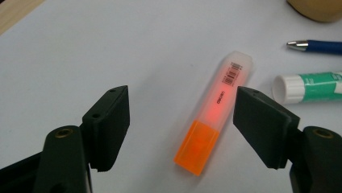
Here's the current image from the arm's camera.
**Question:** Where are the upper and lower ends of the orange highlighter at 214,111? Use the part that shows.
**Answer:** 242,53 and 185,169

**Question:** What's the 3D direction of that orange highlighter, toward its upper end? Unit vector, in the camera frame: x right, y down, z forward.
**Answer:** [0.48, -0.85, 0.23]

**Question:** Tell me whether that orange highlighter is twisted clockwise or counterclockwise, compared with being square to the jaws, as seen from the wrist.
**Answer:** clockwise

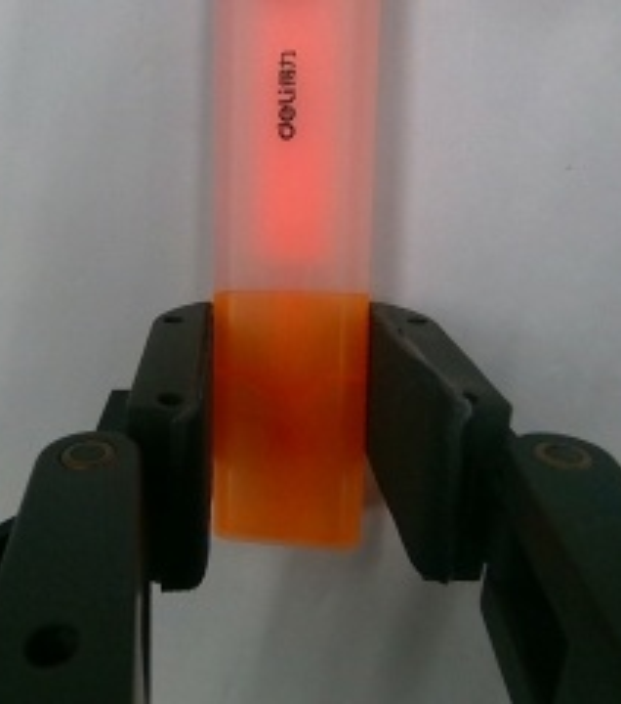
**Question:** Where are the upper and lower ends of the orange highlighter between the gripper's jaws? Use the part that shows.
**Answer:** 295,1 and 287,544

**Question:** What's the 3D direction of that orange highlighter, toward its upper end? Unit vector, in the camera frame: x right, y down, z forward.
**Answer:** [0.02, -0.99, -0.16]

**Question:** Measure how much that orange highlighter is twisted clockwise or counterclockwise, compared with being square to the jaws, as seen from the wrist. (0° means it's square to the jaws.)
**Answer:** 0 deg

